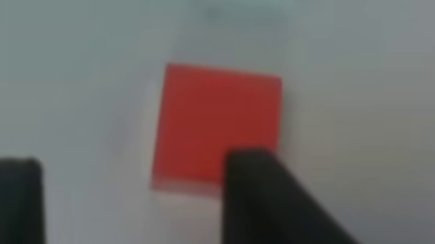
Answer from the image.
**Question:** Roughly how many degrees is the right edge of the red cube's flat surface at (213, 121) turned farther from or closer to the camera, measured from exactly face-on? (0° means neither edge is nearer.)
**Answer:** 6 degrees farther

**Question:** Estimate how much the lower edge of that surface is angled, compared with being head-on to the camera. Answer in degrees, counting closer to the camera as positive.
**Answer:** 8

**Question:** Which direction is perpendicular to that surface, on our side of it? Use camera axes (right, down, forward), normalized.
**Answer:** [0.10, -0.14, -0.98]

